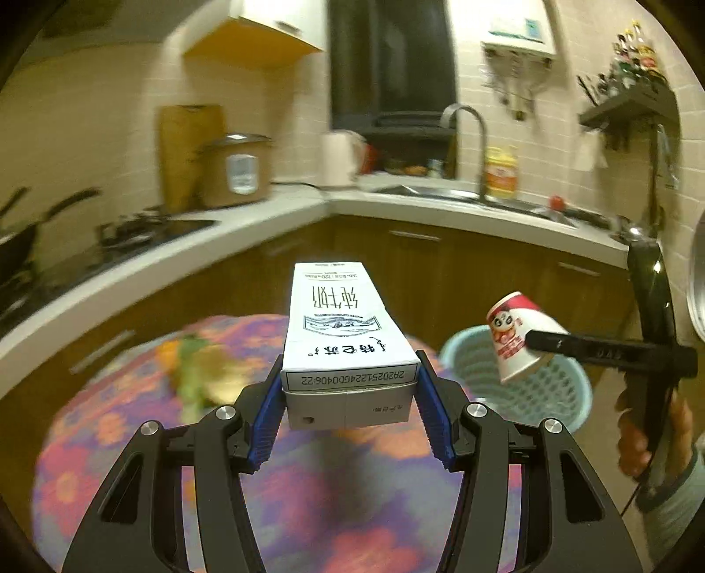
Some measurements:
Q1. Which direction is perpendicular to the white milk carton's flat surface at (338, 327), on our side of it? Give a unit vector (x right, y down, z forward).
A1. [0.05, -0.90, -0.43]

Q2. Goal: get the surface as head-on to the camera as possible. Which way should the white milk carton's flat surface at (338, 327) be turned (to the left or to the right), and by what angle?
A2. Turn it to the left by 2 deg

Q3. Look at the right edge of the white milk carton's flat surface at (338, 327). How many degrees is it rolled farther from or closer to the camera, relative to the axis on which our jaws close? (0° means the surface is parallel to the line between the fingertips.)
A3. Farther from the camera by 2 deg

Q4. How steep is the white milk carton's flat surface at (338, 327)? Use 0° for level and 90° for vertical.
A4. 5 deg

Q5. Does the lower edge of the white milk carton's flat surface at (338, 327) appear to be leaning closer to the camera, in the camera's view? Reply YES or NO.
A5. YES

